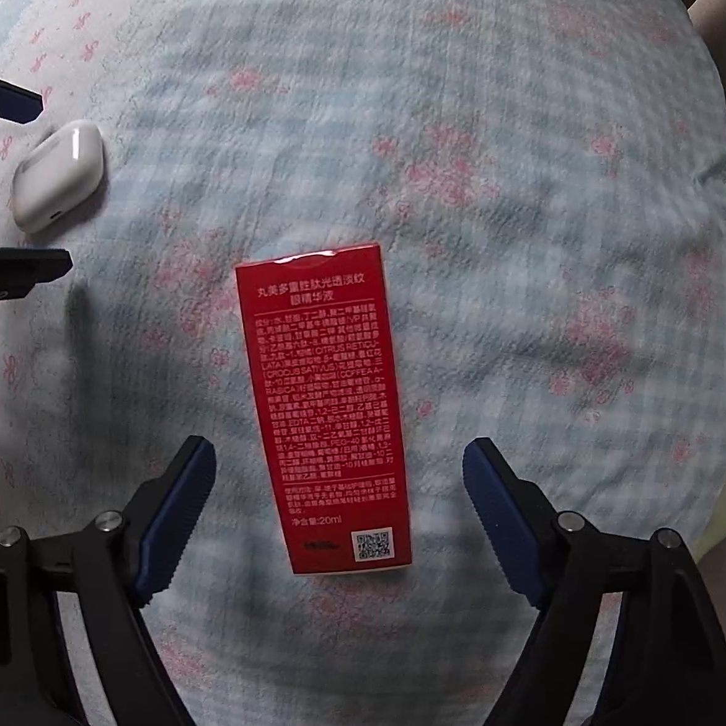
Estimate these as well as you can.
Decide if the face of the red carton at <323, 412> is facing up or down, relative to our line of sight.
Down.
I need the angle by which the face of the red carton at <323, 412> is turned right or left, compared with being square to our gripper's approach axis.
2 deg left.
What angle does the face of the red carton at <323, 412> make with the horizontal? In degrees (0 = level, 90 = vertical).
3 deg.
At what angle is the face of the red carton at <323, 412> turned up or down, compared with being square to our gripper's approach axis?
12 deg up.
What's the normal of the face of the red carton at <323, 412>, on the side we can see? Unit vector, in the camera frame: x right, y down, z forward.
x=0.04, y=0.11, z=-0.99
